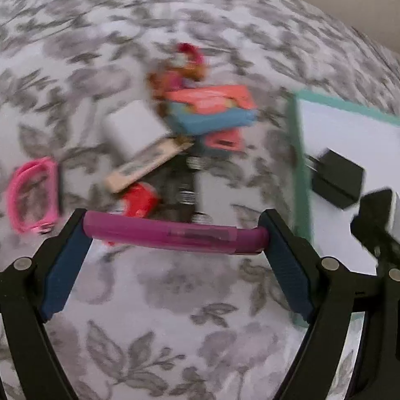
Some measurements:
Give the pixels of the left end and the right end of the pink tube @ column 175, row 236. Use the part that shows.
column 83, row 222 and column 268, row 241

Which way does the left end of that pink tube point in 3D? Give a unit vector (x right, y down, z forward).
(-0.99, -0.10, -0.10)

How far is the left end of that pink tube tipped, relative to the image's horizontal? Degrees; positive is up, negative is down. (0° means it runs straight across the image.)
6

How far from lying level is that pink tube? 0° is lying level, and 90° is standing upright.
5°.

